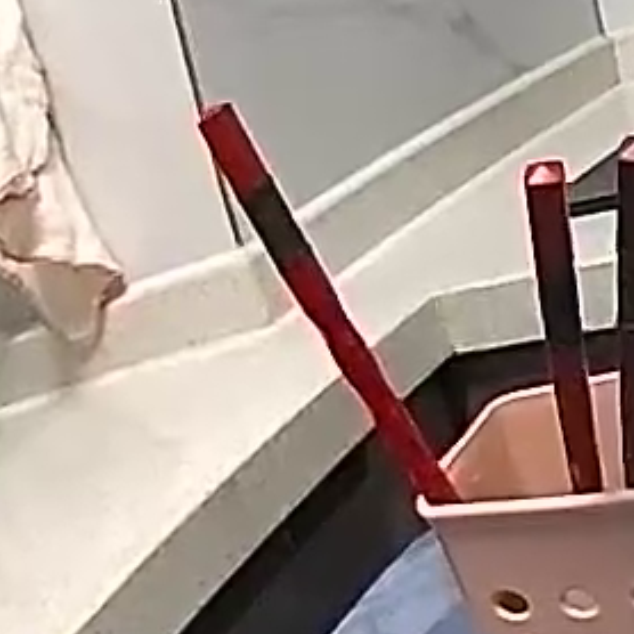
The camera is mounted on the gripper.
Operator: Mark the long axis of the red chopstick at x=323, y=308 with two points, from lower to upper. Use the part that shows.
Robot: x=449, y=507 and x=208, y=107
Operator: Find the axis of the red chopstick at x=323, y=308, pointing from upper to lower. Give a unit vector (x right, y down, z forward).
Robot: x=0.55, y=0.81, z=0.19
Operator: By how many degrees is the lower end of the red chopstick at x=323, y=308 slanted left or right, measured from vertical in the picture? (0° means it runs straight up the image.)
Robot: right by 31°
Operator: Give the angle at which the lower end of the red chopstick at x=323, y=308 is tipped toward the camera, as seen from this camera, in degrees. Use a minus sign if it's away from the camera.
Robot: -11
